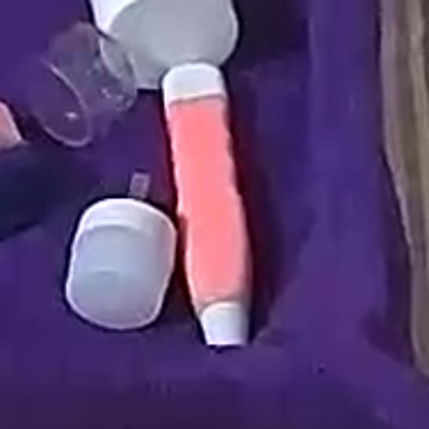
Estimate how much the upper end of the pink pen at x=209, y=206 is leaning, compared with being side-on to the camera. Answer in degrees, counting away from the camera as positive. 40
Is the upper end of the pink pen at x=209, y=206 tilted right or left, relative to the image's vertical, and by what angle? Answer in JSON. {"direction": "left", "degrees": 7}
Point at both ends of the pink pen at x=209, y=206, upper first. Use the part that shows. x=192, y=66 and x=226, y=347
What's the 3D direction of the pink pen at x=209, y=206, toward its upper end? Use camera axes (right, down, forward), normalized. [-0.10, -0.77, 0.64]
